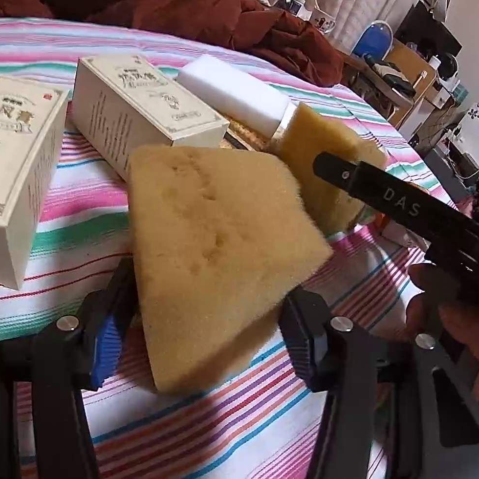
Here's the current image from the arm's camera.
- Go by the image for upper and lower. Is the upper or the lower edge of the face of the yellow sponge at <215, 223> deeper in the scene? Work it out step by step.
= Normal (right, down, forward): (0.20, -0.60, -0.78)
Result: the upper edge
